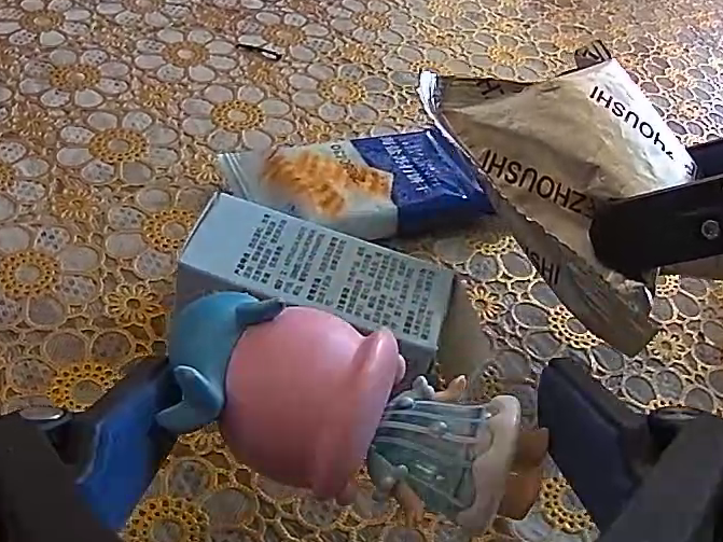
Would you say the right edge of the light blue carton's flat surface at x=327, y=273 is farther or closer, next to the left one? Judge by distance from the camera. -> Farther.
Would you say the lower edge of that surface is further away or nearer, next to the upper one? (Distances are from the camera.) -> Nearer.
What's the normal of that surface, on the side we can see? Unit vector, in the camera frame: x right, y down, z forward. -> [0.21, -0.67, -0.71]
